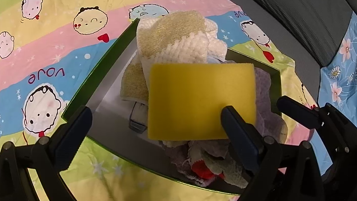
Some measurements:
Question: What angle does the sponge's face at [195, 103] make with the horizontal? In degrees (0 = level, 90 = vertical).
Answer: 23 degrees.

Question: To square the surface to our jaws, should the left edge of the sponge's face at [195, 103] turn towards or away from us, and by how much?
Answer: Turn it towards us by 9 degrees.

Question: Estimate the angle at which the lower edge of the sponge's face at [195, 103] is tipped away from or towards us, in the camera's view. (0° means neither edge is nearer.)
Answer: Towards us by 2 degrees.

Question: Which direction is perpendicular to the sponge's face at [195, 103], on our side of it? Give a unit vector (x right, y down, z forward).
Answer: x=-0.01, y=-0.04, z=-1.00

